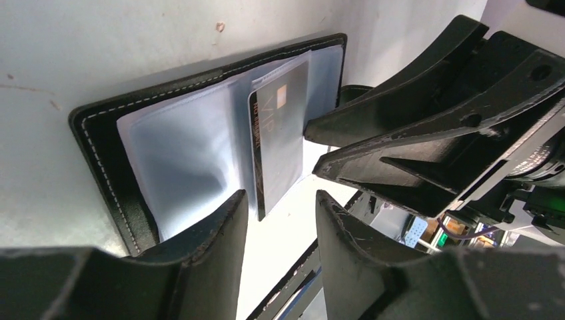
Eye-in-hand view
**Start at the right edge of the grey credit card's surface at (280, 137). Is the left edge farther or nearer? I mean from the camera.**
nearer

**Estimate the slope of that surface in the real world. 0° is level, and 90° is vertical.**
7 degrees

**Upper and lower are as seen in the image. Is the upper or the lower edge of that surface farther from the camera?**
lower

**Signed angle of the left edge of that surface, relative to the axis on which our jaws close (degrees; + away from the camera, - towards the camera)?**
-55

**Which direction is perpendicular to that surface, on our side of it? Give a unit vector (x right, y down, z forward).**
(0.82, 0.35, -0.45)

